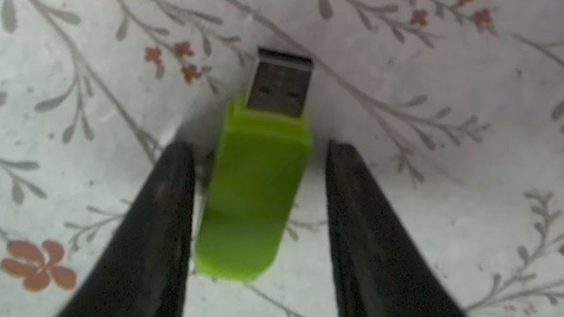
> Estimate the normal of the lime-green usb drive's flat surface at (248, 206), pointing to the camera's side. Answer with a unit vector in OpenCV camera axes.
x=0.07, y=0.70, z=-0.71
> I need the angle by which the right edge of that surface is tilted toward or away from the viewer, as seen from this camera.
Away from the viewer by 1°
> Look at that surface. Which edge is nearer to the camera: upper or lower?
The upper edge
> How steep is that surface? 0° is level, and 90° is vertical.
2°
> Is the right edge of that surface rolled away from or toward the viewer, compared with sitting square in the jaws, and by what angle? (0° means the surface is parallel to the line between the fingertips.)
Away from the viewer by 2°
